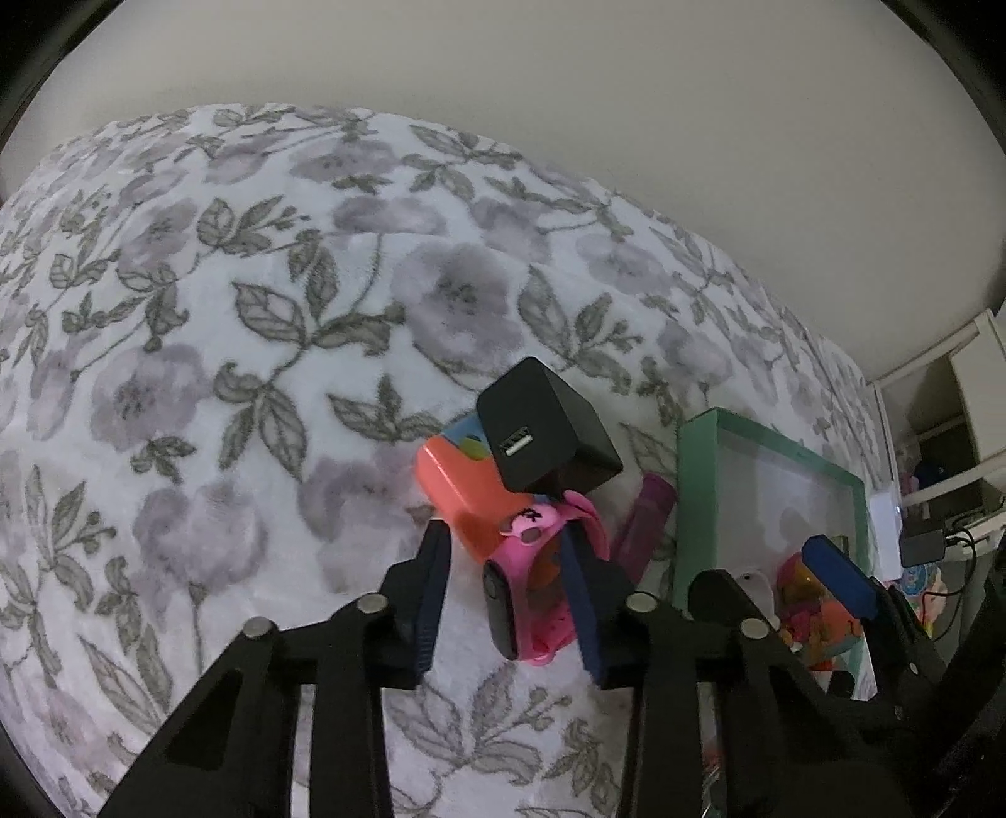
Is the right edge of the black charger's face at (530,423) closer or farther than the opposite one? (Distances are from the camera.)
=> closer
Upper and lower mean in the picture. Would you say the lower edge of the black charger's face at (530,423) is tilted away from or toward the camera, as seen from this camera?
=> toward the camera
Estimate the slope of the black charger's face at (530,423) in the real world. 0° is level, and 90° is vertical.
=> 49 degrees
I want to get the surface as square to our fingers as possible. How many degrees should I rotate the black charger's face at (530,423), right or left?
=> turn it right by 36 degrees
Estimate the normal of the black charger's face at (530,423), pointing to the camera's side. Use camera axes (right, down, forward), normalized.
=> x=-0.52, y=-0.27, z=-0.81
